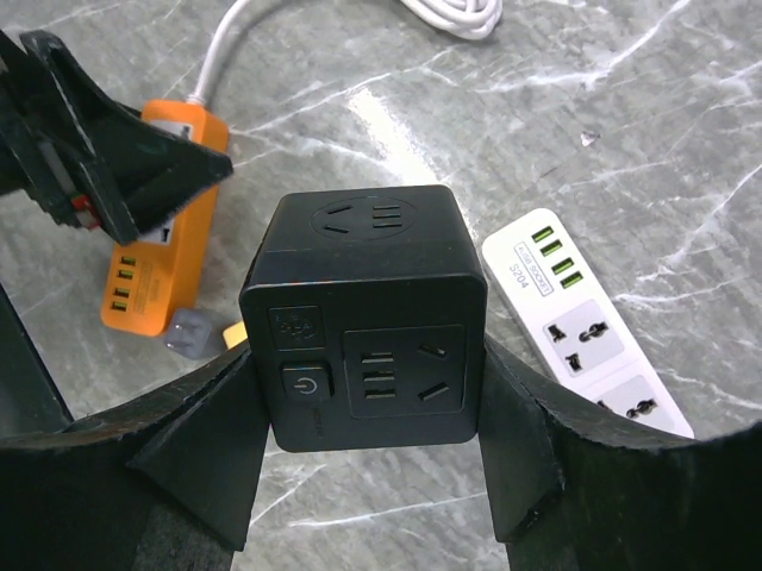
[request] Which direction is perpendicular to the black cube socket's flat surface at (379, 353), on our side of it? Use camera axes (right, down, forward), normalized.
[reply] [0.00, 0.49, -0.87]
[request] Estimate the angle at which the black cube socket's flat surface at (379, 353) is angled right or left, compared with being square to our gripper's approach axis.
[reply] Right by 2 degrees
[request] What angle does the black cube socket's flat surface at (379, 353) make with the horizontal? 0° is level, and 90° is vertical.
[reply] 34 degrees
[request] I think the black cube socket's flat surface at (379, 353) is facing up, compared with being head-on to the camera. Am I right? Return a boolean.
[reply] False
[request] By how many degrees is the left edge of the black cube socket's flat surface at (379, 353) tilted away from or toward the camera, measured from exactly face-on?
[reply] 0 degrees
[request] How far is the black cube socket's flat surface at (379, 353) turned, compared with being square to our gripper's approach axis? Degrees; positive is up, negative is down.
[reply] 21
